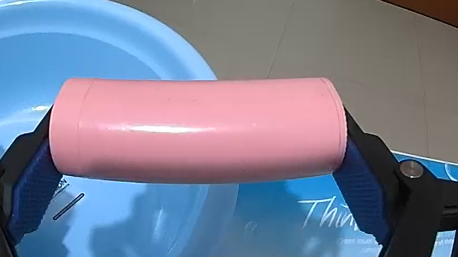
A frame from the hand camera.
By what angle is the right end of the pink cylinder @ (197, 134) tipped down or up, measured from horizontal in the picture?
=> 1° down.
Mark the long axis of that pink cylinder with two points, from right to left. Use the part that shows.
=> (345, 127) and (49, 123)
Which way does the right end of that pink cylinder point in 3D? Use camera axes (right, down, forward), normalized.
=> [0.99, 0.00, 0.11]
